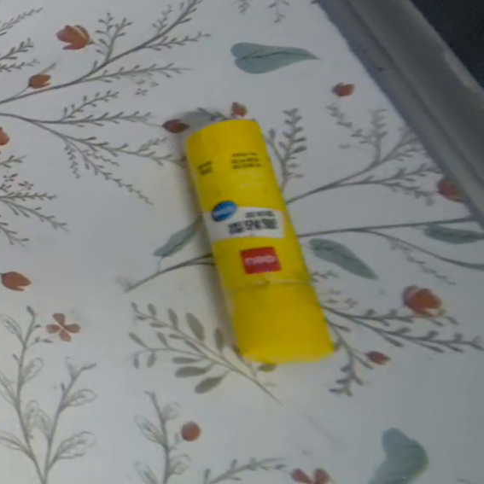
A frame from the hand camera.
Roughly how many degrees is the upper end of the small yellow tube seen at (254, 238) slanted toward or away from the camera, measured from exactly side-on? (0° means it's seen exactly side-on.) Away by 18 degrees.
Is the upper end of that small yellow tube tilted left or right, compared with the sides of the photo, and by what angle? Left by 16 degrees.
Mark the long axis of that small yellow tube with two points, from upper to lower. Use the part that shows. (221, 122) and (290, 362)
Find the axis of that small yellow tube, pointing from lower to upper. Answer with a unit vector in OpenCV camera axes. [-0.18, -0.93, 0.31]
